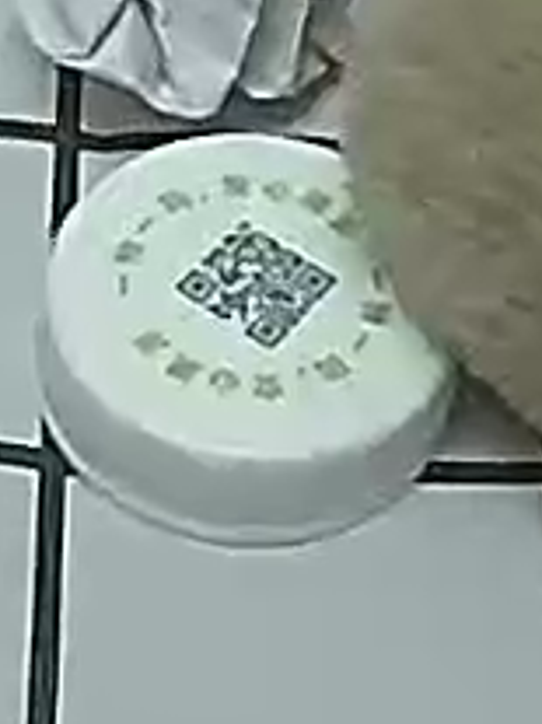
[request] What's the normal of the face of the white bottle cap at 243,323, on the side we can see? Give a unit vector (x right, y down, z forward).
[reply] [0.08, -0.57, -0.82]
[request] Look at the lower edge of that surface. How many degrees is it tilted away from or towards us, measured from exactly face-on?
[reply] towards by 36°
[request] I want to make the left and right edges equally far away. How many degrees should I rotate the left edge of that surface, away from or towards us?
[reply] turn it away from us by 5°
